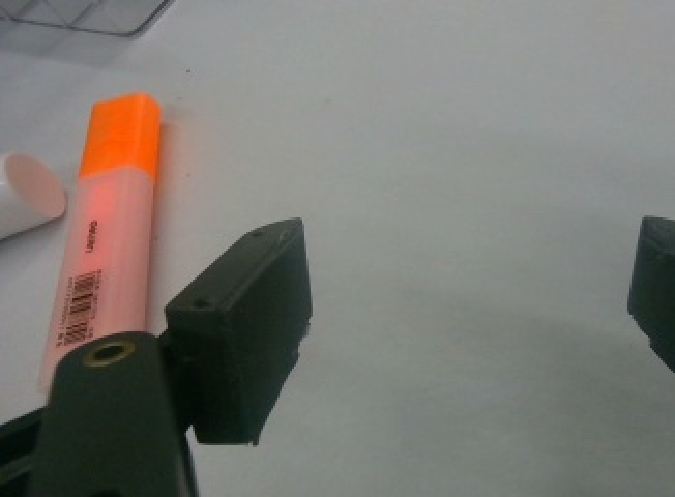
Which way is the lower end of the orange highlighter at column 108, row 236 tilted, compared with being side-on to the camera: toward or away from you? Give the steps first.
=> Ends: lower column 80, row 386; upper column 135, row 91
Axis, upper to lower (right, down, forward): (0.08, 0.86, -0.51)
Result: Toward
